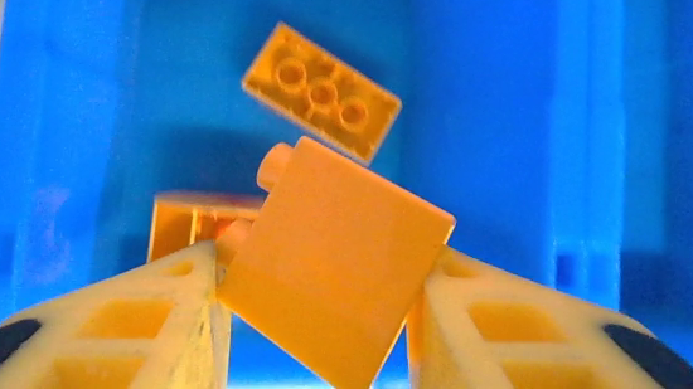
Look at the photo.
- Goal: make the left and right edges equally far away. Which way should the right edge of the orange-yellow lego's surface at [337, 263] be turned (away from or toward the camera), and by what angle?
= turn it 3° away from the camera
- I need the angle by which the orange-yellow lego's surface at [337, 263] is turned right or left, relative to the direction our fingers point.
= 7° left
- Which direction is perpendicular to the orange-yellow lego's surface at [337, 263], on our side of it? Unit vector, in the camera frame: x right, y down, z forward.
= (-0.03, -0.04, -1.00)
